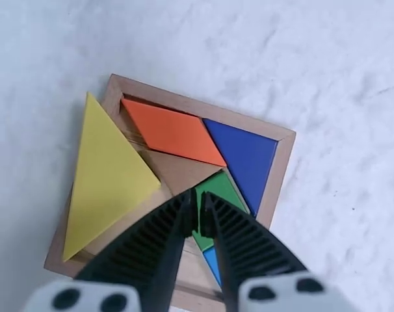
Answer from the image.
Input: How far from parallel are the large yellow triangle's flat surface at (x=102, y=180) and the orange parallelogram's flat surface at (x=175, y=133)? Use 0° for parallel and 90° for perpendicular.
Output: 4 degrees.
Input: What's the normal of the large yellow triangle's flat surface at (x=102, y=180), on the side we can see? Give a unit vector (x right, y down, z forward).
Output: (0.08, -0.02, -1.00)
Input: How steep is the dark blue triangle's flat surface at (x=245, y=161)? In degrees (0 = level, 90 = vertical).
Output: 1 degree.
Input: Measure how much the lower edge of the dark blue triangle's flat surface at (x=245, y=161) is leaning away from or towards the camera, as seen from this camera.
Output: Towards by 1 degree.
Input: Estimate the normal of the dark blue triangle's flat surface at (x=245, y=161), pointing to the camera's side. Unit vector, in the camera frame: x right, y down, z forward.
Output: (0.01, -0.04, -1.00)
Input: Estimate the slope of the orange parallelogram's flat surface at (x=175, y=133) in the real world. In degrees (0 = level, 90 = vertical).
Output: 1 degree.
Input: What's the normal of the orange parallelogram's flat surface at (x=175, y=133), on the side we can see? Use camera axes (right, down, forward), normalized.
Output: (0.02, -0.03, -1.00)
